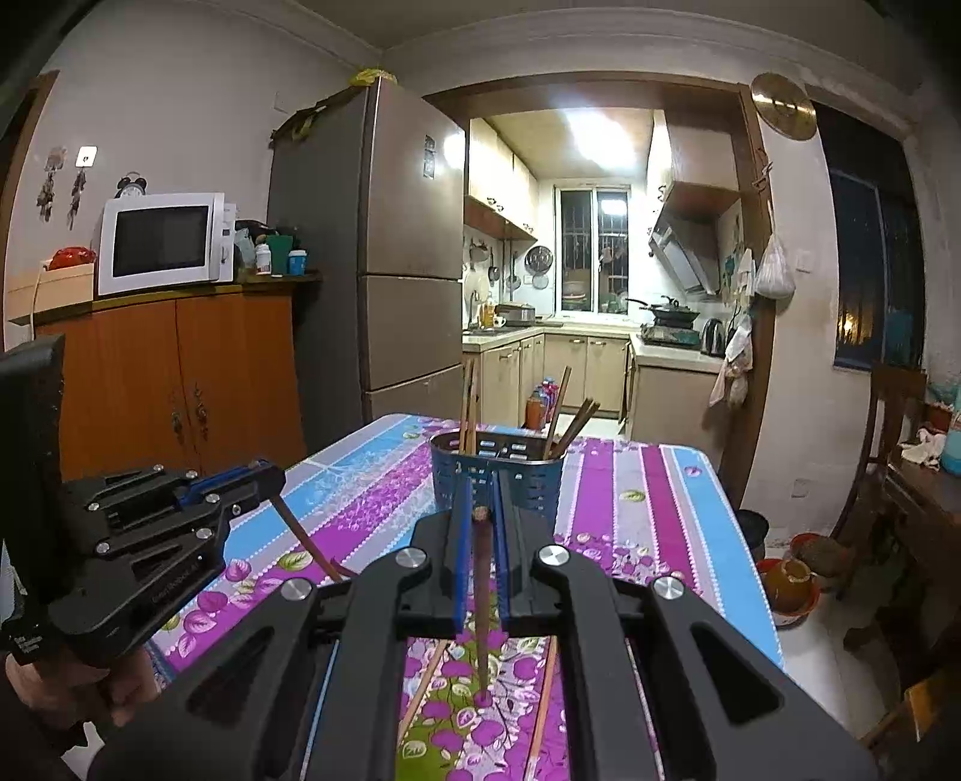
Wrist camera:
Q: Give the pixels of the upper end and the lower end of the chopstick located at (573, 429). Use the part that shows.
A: (594, 400) and (552, 459)
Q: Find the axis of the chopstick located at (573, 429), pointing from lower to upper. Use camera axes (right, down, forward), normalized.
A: [0.34, -0.74, -0.58]
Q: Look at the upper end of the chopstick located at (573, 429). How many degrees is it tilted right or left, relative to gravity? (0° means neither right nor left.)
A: 26° right
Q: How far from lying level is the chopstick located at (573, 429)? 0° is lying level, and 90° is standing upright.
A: 60°
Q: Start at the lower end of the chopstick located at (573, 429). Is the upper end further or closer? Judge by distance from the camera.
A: closer
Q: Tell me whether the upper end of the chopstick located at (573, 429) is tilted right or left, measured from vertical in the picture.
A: right
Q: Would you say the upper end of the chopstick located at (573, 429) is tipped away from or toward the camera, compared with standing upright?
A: toward
